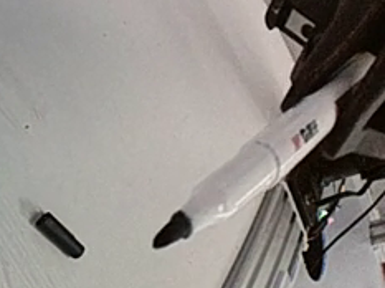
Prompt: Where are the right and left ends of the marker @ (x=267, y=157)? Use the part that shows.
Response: (x=371, y=55) and (x=155, y=248)

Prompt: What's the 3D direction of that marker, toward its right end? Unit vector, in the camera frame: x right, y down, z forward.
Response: (0.53, -0.32, 0.78)

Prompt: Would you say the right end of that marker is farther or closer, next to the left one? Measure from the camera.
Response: Farther.

